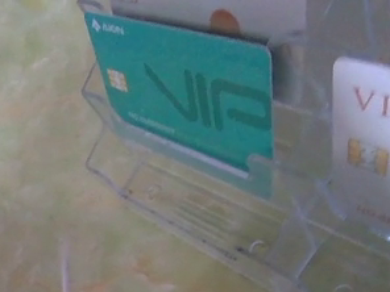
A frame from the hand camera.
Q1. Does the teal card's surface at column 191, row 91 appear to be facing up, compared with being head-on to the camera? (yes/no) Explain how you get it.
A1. Normal (right, down, forward): [-0.68, 0.49, -0.55]
Result: no

